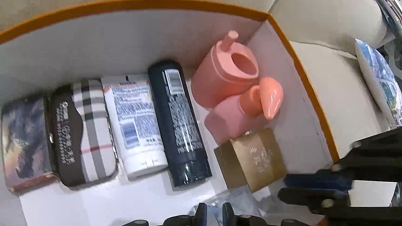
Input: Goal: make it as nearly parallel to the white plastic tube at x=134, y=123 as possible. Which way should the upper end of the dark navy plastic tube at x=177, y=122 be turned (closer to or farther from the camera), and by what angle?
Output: turn it farther from the camera by 11 degrees
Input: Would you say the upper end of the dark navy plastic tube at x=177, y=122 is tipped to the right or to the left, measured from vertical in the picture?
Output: to the left
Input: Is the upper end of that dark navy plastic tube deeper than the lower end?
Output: yep
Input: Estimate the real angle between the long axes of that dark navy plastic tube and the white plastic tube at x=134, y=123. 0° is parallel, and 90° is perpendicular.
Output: 11 degrees
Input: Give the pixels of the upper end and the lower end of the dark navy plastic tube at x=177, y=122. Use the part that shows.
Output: x=161, y=60 and x=195, y=183
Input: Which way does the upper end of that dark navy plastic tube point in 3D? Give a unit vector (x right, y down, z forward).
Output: (-0.28, -0.92, 0.28)
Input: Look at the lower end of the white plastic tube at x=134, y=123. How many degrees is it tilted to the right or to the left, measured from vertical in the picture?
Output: to the right by 13 degrees
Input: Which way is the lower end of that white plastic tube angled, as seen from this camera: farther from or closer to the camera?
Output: closer to the camera
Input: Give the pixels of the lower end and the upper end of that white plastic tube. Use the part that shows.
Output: x=148, y=174 and x=124, y=72
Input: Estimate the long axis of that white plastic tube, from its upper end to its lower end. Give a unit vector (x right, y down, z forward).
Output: (0.33, 0.83, -0.45)
